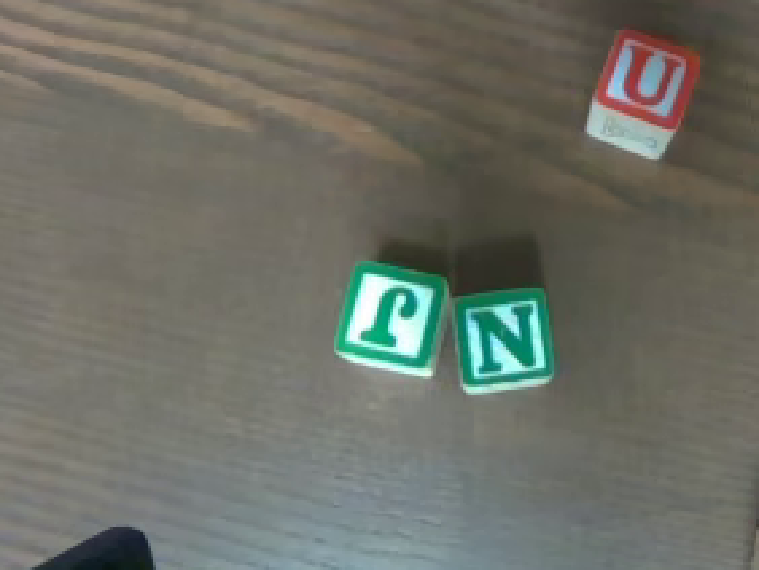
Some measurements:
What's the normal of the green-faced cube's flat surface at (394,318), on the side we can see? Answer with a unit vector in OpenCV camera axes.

[-0.13, -0.18, -0.97]

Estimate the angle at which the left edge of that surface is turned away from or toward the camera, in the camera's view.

7 degrees away from the camera

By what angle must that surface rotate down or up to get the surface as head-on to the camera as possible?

turn it 8 degrees down

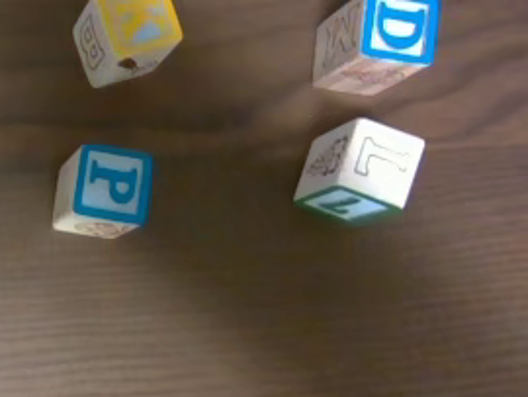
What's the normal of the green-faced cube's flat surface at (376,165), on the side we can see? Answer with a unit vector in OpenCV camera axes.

[0.50, -0.22, -0.84]

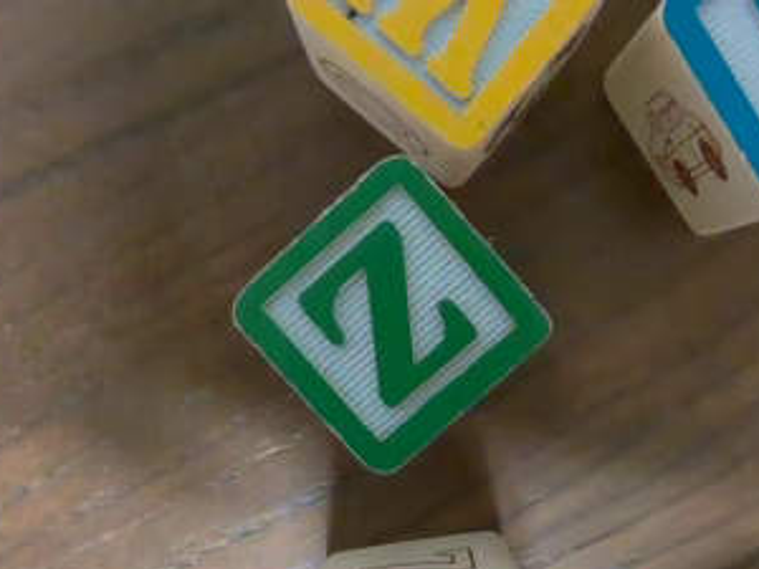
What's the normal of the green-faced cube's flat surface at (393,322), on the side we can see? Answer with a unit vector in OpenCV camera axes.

[-0.05, -0.08, -1.00]

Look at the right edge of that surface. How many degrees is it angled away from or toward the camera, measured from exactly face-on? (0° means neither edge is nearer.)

2 degrees toward the camera

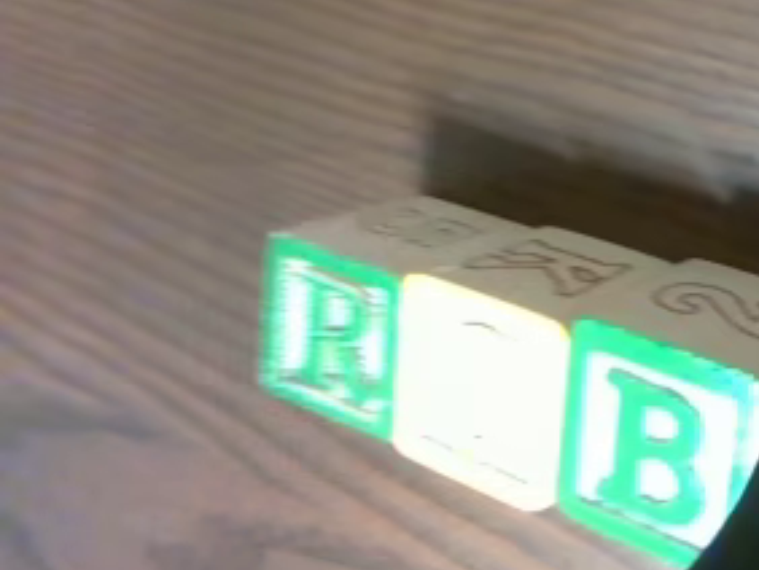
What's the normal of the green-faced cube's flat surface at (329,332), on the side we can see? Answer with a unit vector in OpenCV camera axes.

[-0.75, 0.26, -0.60]

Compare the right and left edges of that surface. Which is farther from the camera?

the left edge

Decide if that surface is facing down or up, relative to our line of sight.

down

